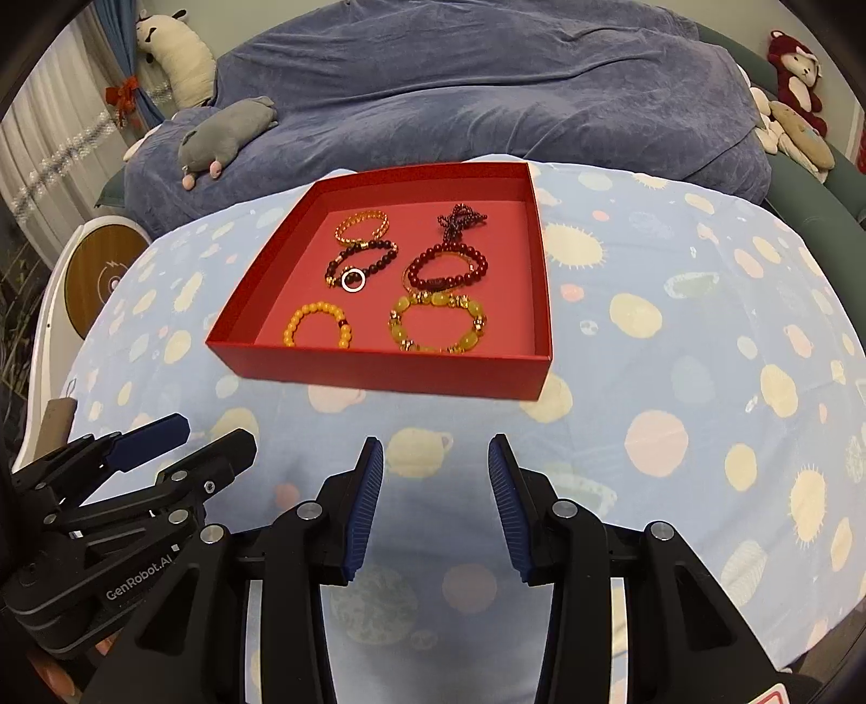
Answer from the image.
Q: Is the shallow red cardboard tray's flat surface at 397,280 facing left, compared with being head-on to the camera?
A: Yep
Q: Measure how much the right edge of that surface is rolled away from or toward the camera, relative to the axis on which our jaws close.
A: Toward the camera by 8 degrees
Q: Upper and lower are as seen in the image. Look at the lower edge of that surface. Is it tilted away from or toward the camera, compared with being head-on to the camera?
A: Toward the camera
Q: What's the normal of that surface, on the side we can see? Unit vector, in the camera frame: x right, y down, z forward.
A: (-0.15, -0.56, -0.82)
